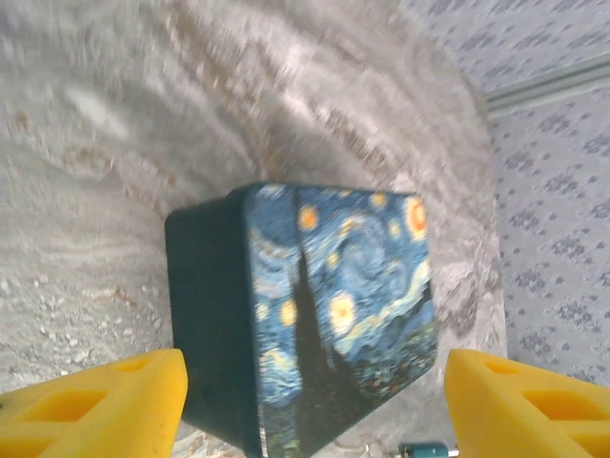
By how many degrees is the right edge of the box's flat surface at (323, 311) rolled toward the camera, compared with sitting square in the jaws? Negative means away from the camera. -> -48
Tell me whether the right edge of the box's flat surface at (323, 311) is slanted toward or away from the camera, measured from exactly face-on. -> Away
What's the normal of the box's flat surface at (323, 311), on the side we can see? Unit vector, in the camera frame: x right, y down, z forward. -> x=0.73, y=-0.09, z=-0.68
